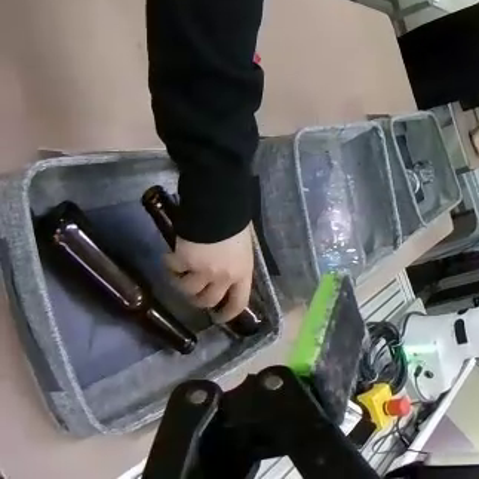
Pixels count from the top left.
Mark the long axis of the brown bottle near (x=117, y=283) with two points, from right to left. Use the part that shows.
(x=192, y=350) and (x=48, y=211)

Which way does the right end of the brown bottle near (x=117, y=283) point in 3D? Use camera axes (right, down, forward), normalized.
[0.56, 0.63, 0.54]

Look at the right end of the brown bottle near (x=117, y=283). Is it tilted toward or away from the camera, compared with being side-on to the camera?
Away from the camera

